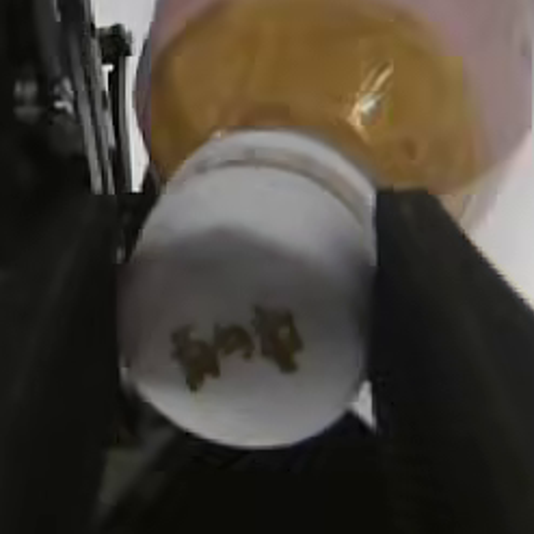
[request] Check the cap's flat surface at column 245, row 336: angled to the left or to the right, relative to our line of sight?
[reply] To the left.
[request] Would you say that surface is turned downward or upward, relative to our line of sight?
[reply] Downward.
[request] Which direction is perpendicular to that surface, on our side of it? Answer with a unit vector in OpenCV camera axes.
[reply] x=-0.14, y=0.35, z=-0.93
